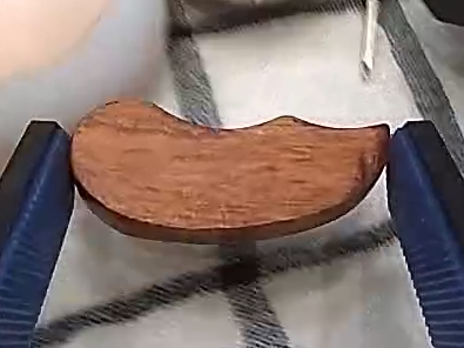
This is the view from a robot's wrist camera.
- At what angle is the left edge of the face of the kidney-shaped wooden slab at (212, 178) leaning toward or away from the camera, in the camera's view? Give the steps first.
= Normal (right, down, forward): (0.13, -0.40, -0.91)
Result: Toward by 7 degrees.
